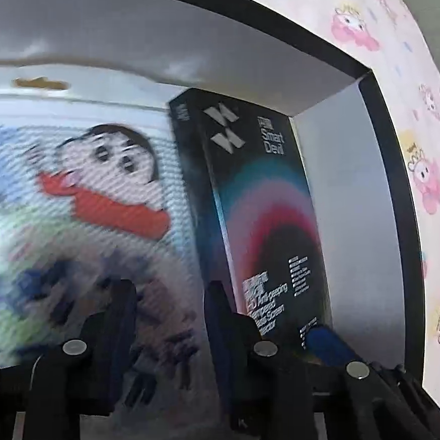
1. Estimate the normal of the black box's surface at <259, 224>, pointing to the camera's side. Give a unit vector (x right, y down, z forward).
(0.67, -0.19, -0.72)
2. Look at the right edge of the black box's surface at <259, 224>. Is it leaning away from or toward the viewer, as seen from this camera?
away
